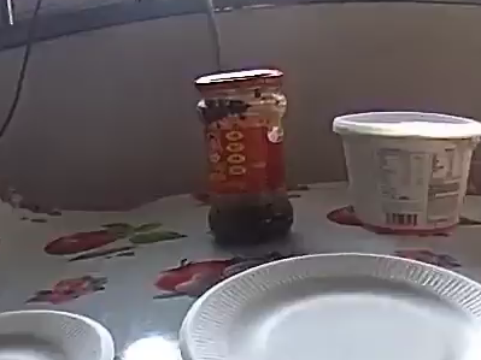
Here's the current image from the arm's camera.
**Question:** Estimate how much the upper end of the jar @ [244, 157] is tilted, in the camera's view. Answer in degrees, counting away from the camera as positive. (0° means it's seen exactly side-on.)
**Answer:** -10

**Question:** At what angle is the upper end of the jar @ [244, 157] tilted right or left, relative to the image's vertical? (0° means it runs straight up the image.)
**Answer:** 6° left.

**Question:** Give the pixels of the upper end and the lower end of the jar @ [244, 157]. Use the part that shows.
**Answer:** [235, 69] and [253, 246]

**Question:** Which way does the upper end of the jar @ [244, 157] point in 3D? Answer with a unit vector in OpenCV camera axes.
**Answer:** (-0.10, -0.97, -0.20)

